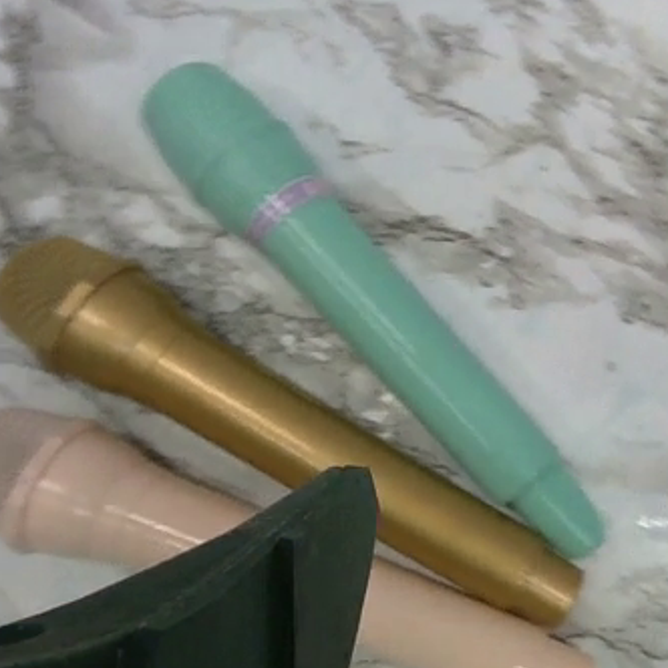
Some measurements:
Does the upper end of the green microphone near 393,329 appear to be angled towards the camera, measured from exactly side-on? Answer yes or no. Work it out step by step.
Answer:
Ends: upper 161,77; lower 595,547
Axis, lower to upper (right, down, forward): (-0.65, -0.73, 0.20)
Result: no
